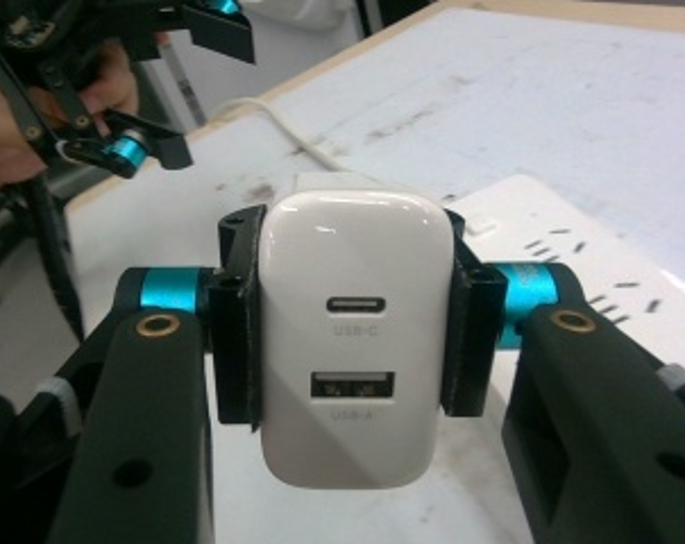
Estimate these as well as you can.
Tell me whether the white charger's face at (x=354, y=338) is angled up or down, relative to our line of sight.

down

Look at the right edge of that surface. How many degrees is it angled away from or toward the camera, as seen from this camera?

away from the camera by 4°

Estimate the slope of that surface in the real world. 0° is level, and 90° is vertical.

62°

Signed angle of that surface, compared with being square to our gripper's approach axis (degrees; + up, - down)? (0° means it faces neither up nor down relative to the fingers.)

5

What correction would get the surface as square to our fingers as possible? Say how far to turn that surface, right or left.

turn it right by 3°

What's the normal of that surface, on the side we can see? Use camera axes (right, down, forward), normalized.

(0.05, 0.21, -0.98)

